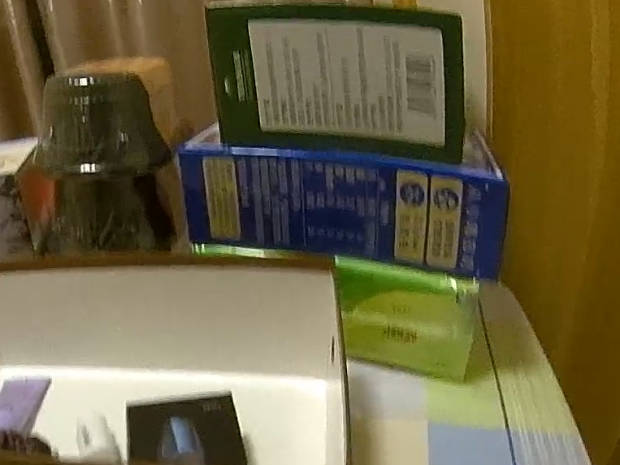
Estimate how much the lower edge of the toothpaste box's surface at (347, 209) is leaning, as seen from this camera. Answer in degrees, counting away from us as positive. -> 19
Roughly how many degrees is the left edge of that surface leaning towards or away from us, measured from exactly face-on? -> 7° away
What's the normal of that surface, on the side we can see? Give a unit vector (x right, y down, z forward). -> [-0.16, 0.36, -0.92]
